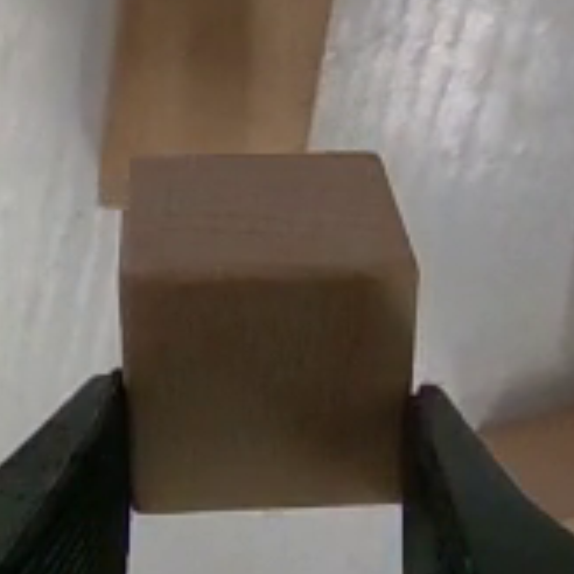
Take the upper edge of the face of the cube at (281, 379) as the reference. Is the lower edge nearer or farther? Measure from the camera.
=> Farther
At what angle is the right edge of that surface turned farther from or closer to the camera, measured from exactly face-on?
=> 0 deg
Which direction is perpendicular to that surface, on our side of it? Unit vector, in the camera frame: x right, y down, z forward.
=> x=0.01, y=0.48, z=-0.88
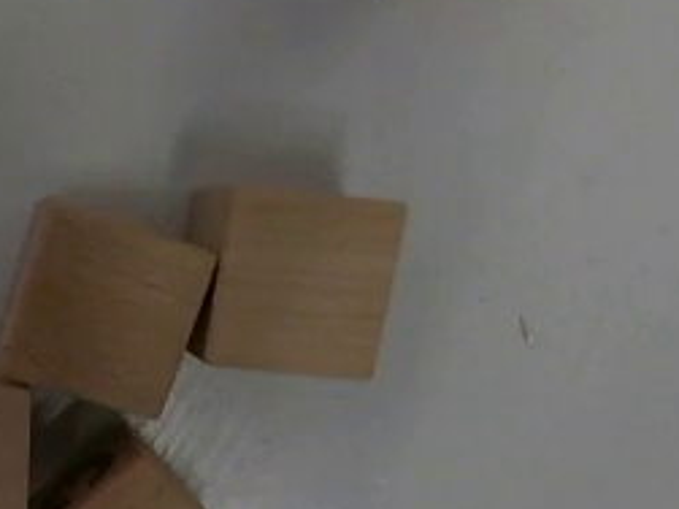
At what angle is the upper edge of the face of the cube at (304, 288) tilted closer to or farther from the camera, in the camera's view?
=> 6 deg closer
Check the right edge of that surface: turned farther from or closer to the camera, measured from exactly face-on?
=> Farther
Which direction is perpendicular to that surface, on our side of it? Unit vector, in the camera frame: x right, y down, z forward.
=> x=0.32, y=0.07, z=-0.94
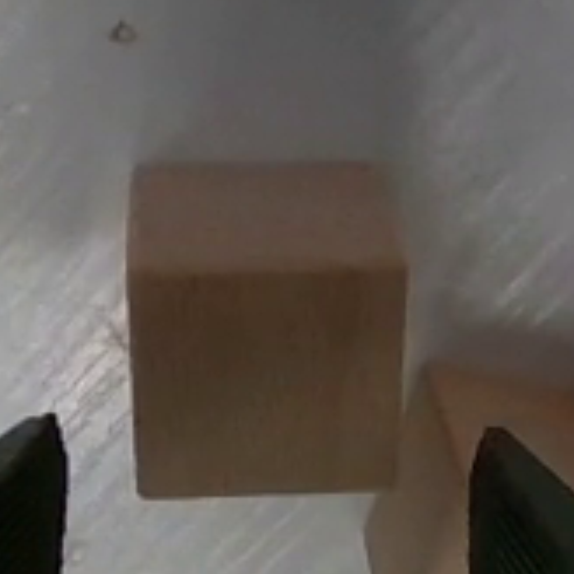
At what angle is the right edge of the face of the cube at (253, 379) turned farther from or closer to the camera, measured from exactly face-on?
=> 3 deg farther
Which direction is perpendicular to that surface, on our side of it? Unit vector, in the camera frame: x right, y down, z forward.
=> x=0.07, y=0.29, z=-0.95
